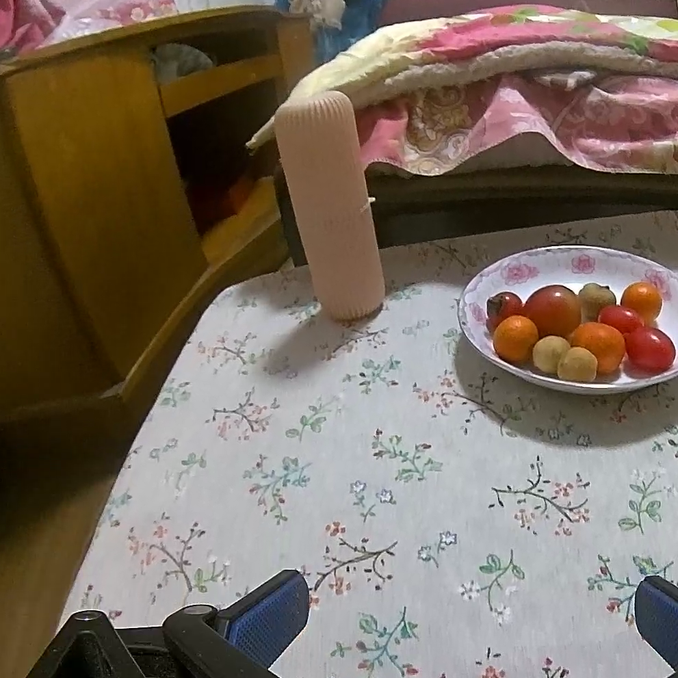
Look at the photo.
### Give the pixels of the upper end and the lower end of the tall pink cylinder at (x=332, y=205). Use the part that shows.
(x=309, y=94) and (x=358, y=317)

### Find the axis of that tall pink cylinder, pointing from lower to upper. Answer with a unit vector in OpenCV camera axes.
[-0.24, -0.79, -0.56]

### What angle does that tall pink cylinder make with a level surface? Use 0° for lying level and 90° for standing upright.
89°.

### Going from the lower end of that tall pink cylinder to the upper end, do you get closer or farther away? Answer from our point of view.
Closer.

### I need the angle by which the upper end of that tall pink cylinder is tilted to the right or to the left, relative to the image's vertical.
To the left by 12°.

